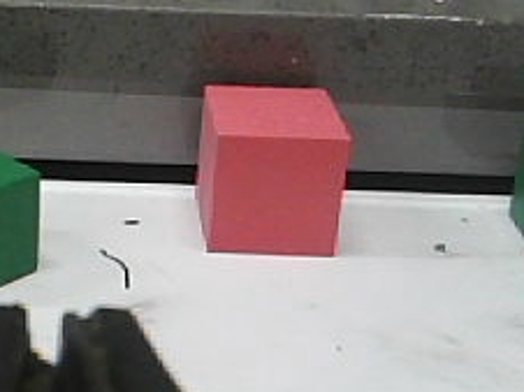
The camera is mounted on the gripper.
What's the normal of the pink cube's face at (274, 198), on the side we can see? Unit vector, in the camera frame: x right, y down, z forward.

(0.12, 0.45, -0.88)

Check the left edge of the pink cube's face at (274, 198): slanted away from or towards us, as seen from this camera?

Towards us.

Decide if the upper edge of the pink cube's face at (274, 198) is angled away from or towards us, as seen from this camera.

Towards us.

